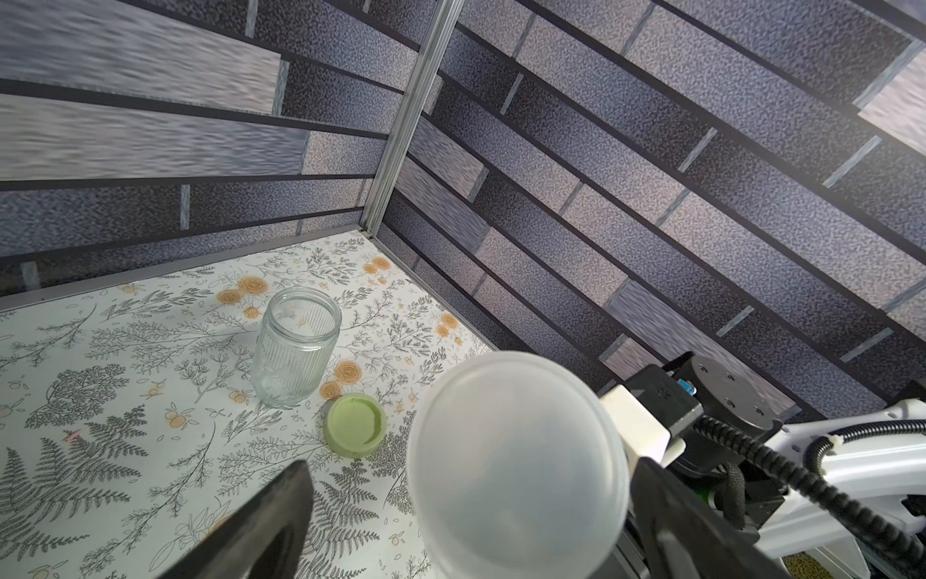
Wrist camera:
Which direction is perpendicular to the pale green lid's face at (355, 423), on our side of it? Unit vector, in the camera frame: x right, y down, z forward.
[0.48, -0.72, -0.49]
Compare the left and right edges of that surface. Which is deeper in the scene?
Right
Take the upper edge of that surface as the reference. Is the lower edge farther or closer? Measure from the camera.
Closer
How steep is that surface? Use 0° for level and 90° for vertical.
1 deg
